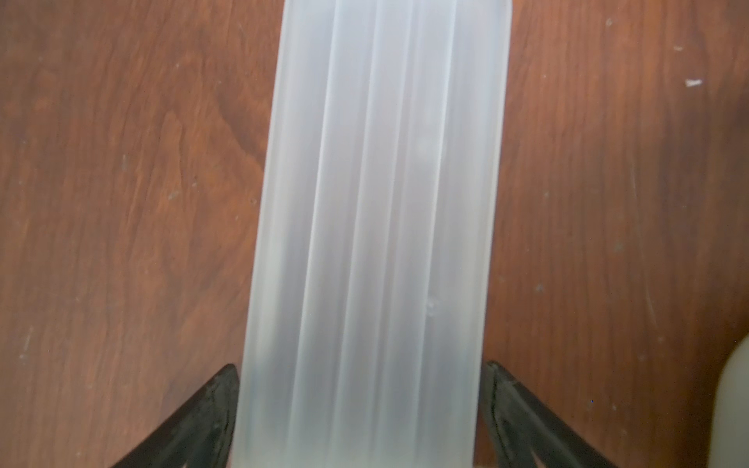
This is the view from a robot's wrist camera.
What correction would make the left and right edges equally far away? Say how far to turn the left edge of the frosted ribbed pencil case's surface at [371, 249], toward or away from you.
0 deg
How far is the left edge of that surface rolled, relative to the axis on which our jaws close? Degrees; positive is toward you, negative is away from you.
-2
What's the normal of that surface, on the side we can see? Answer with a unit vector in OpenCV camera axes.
x=0.01, y=-0.05, z=-1.00
